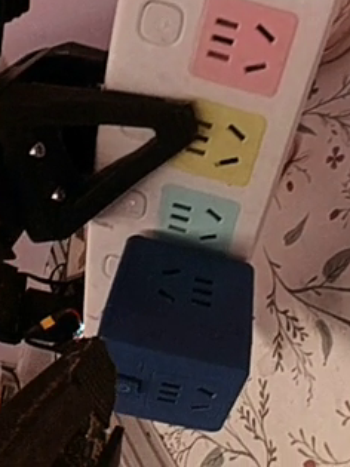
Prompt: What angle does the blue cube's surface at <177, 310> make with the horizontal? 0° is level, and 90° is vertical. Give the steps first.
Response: Normal (right, down, forward): (0.15, -0.72, -0.68)
Up: (-0.87, -0.21, -0.45)
Result: 71°.

